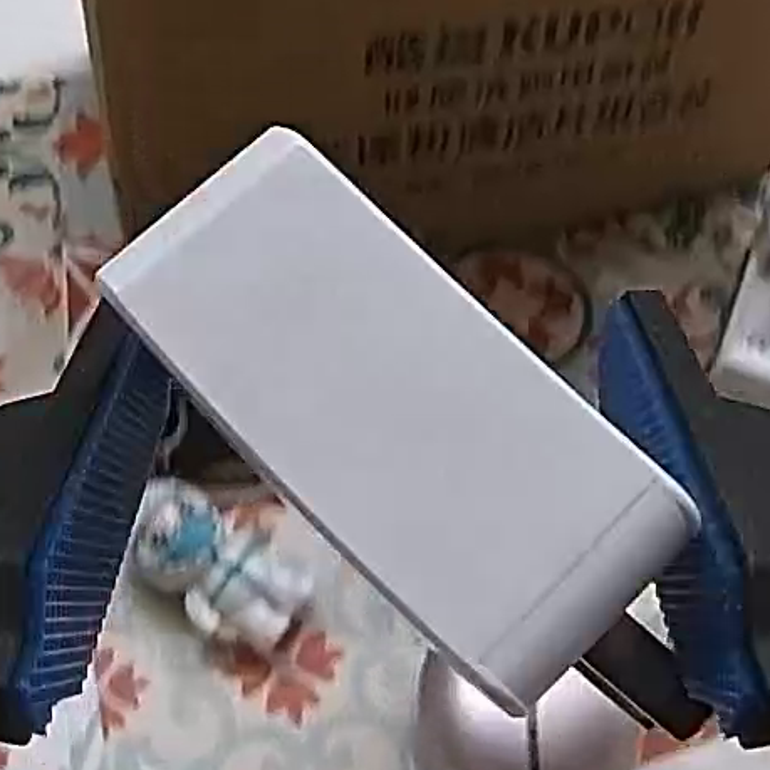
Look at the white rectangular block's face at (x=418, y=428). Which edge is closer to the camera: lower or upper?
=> Lower.
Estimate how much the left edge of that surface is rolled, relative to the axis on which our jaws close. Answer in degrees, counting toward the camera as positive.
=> -3
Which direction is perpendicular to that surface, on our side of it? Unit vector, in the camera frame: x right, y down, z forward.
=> x=-0.04, y=-0.19, z=-0.98
